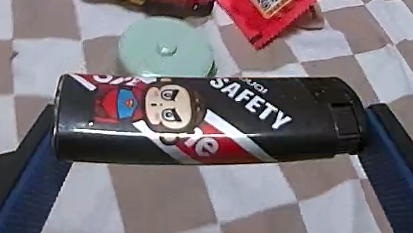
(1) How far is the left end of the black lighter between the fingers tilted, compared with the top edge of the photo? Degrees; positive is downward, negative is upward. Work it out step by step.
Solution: Ends: left 53,117; right 364,116
Result: 0
